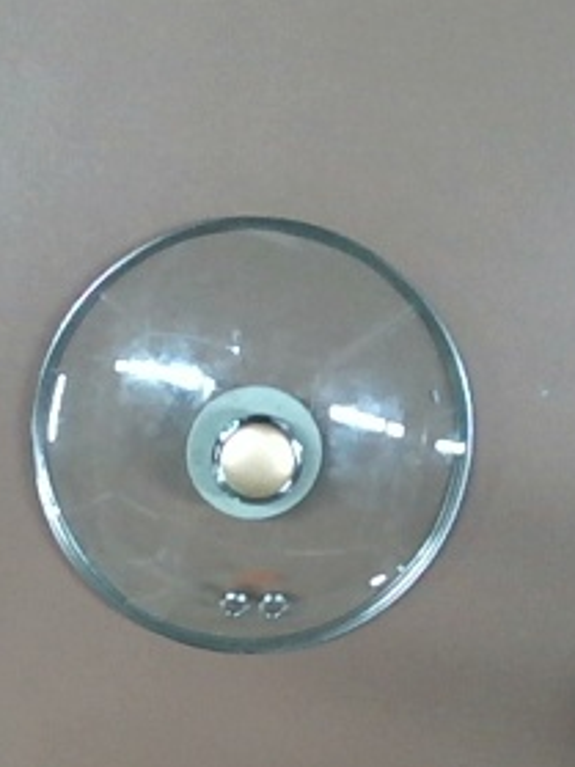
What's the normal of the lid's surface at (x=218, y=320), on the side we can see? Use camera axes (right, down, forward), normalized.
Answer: x=0.09, y=0.07, z=-0.99
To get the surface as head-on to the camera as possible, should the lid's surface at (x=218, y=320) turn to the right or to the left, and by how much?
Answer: turn it 1° left
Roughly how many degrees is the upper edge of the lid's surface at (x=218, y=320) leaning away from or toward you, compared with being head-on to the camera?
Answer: 1° toward
